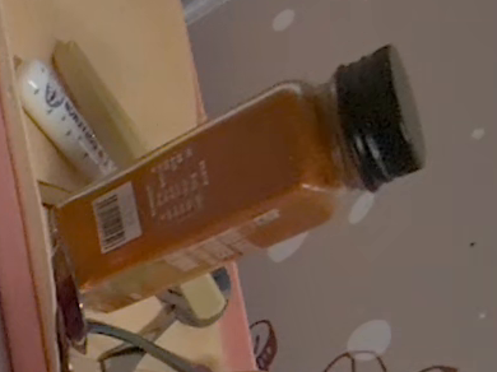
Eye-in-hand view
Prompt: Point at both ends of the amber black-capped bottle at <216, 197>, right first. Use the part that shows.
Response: <414, 105> and <58, 271>

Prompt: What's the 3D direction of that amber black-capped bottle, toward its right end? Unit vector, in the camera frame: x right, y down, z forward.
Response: (0.92, -0.35, -0.15)

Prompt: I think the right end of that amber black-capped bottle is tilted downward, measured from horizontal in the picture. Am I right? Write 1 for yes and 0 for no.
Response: 0

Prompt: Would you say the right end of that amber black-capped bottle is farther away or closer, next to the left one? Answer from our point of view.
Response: closer

